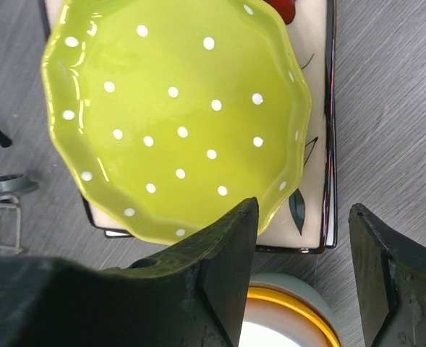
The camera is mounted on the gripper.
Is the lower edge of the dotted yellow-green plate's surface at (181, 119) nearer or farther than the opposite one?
farther
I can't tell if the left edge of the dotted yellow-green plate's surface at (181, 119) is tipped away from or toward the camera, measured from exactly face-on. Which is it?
away from the camera
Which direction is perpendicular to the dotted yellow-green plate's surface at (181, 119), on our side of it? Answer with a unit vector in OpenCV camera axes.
(-0.45, 0.27, -0.85)
